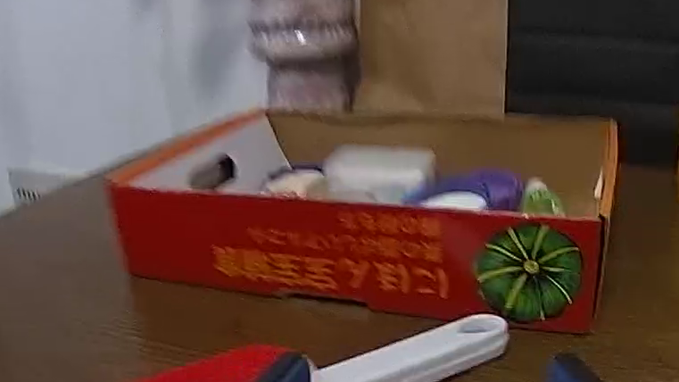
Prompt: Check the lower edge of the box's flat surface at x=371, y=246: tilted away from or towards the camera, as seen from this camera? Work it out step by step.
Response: Normal (right, down, forward): [-0.39, 0.36, -0.85]
Result: away from the camera

